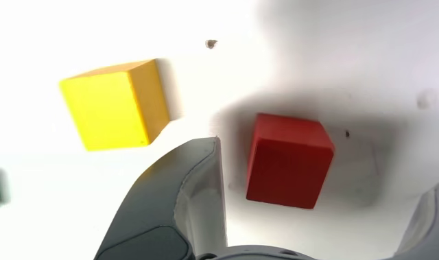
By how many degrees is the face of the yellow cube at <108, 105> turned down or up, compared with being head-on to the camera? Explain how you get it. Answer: Normal (right, down, forward): [-0.11, 0.35, -0.93]
Result: down by 19°
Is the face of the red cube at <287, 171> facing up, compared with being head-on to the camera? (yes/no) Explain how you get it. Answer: Normal (right, down, forward): [-0.13, 0.37, -0.92]
Result: no
